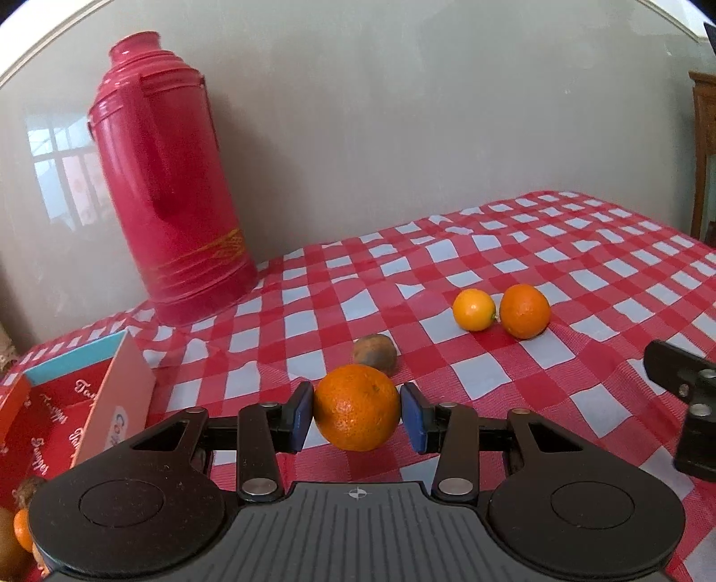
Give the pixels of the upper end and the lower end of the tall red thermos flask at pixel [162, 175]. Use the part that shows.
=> [138, 32] and [210, 315]
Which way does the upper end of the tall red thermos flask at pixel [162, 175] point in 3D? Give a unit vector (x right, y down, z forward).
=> [-0.15, -0.87, -0.46]
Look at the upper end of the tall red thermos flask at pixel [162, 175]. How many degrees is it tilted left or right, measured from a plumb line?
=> Right by 3 degrees
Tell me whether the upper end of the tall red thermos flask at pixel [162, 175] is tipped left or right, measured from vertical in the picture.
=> Left
